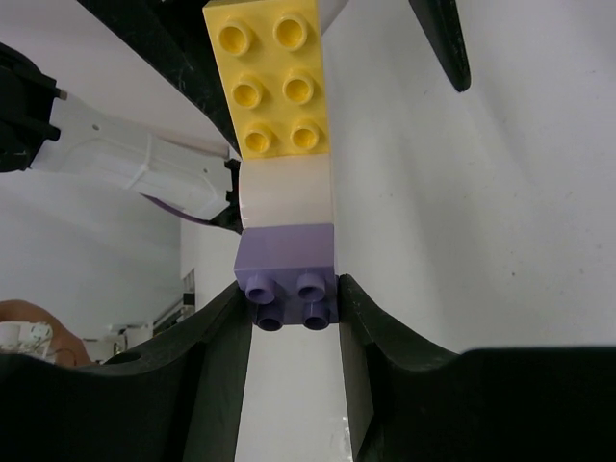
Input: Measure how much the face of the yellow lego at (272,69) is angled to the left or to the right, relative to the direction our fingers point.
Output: Left by 2°
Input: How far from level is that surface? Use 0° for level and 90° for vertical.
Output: 70°
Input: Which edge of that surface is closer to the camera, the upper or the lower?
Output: Upper
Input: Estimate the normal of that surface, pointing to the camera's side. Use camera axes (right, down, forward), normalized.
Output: (-0.03, 0.65, -0.76)
